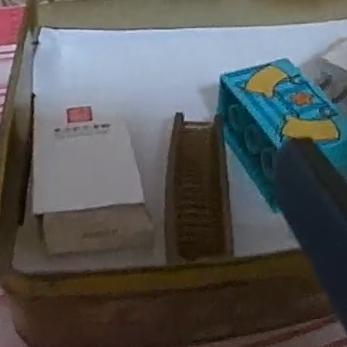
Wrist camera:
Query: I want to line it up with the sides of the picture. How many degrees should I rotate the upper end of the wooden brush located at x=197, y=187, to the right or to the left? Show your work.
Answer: Ends: upper x=195, y=112; lower x=198, y=263
Result: Turn it 1 degree right.
